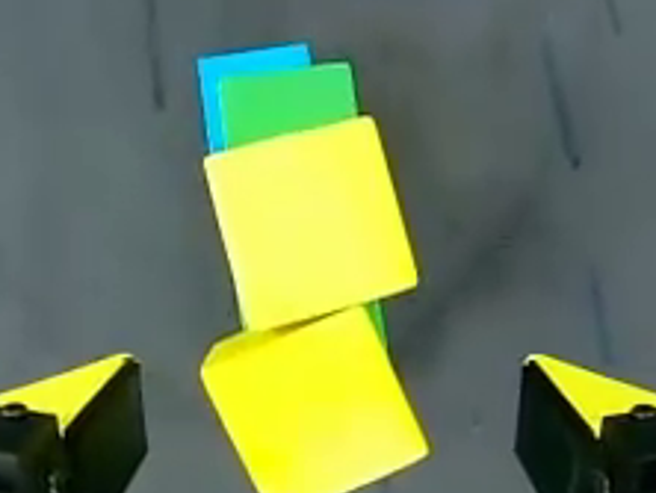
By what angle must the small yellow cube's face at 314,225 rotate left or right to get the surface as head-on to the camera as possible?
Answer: turn it left by 4°
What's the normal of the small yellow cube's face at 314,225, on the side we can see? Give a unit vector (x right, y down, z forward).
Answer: [0.09, 0.02, -1.00]
